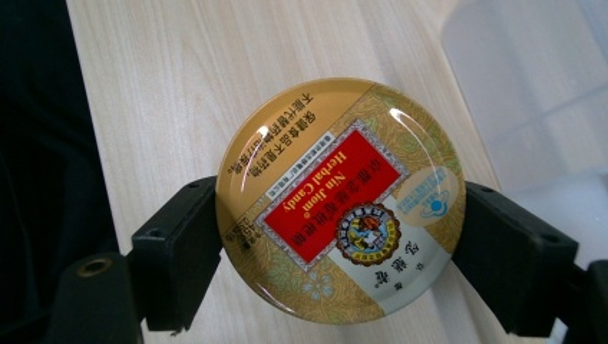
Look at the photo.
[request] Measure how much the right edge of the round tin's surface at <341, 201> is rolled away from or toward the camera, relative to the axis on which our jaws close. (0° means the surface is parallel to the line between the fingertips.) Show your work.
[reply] Normal (right, down, forward): [-0.02, 0.06, -1.00]
Line between the fingertips: [1.00, 0.01, 0.01]
Result: 2 degrees toward.
